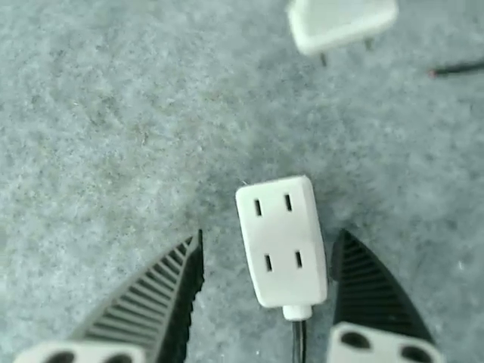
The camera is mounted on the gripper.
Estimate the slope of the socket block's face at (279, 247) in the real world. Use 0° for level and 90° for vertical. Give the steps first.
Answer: Normal (right, down, forward): x=-0.19, y=-0.05, z=-0.98
Up: x=-0.19, y=-0.08, z=-0.98
Result: 2 deg.
